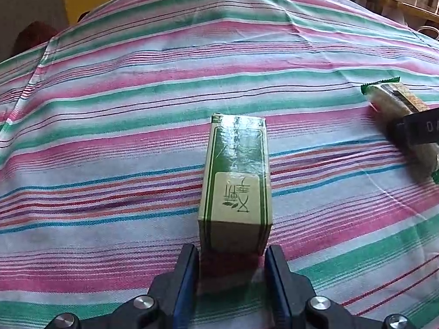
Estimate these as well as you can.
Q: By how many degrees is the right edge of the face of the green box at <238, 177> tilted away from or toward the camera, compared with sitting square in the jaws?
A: 2° away
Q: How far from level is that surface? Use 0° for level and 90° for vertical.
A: 4°
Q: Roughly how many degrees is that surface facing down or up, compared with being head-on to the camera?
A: 35° up
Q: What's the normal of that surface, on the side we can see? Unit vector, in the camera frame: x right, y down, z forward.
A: [0.01, -0.61, -0.79]
